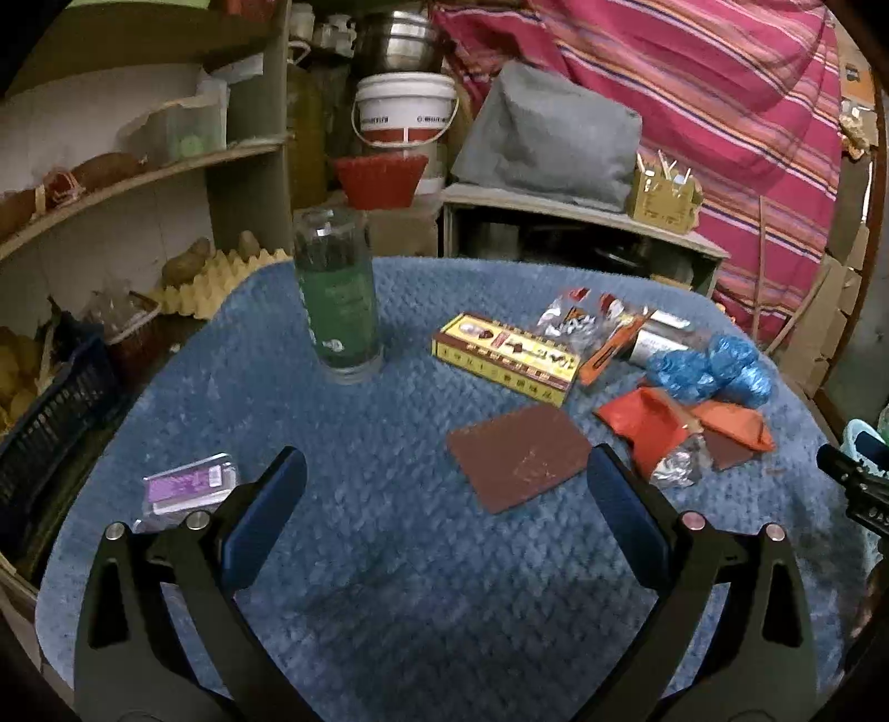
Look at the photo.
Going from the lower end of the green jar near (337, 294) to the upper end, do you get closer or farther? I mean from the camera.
closer
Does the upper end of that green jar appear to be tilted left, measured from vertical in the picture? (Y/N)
Y
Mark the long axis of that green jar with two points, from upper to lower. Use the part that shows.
(326, 206) and (354, 383)
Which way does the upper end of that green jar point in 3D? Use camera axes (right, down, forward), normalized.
[0.00, -0.80, -0.60]
